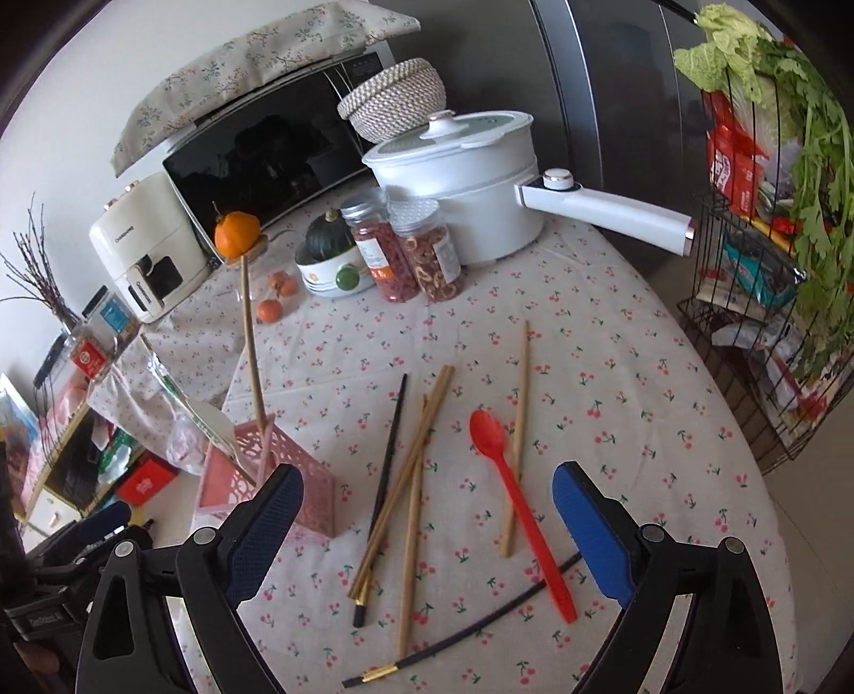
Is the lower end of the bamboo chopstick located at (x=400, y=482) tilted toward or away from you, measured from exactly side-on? Toward
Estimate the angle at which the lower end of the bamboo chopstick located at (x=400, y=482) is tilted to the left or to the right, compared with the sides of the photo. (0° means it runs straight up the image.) 23° left
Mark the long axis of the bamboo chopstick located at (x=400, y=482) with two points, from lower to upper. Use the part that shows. (x=350, y=598) and (x=449, y=365)
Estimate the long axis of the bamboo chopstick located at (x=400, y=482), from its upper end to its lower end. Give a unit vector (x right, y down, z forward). x=-0.35, y=0.72, z=-0.59
